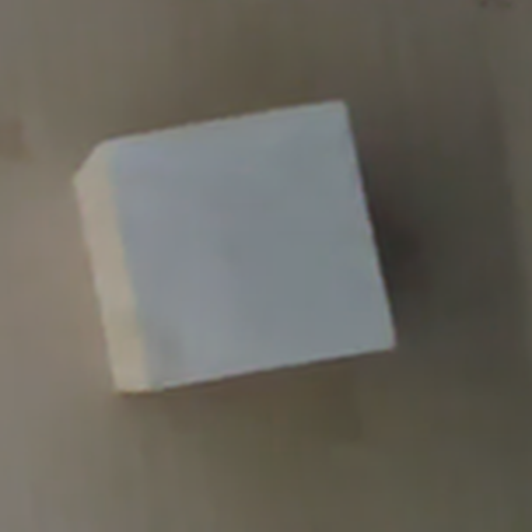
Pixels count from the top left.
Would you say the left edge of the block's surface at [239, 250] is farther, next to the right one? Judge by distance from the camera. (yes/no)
no
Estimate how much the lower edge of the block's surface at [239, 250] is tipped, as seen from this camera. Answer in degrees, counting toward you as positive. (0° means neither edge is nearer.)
3
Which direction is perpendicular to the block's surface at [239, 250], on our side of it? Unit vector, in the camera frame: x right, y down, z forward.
[0.19, -0.05, -0.98]
